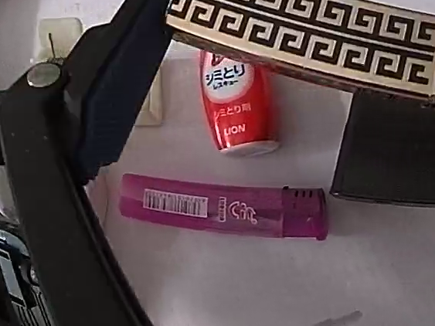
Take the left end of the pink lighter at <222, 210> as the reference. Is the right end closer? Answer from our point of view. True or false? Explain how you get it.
Ends: right <327, 215>; left <117, 193>
Axis, left to right (right, down, forward): (0.93, 0.05, -0.36)
Result: true
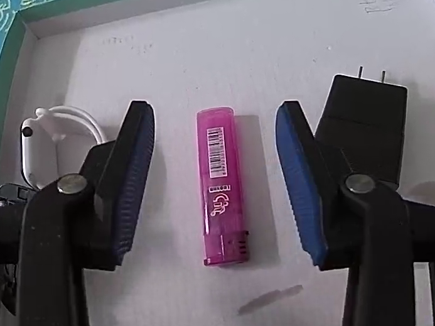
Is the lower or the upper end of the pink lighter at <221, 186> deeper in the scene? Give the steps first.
Ends: upper <212, 108>; lower <229, 263>
Axis, lower to upper (right, down, forward): (-0.10, -0.93, 0.35)
Result: the upper end
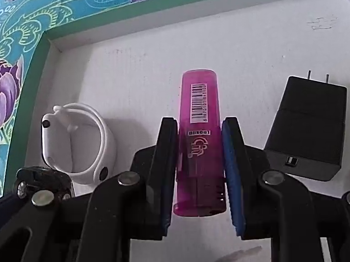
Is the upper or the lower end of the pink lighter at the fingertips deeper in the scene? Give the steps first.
Ends: upper <199, 69>; lower <200, 216>
Axis, lower to upper (right, down, forward): (0.05, -0.85, 0.52)
Result: the upper end
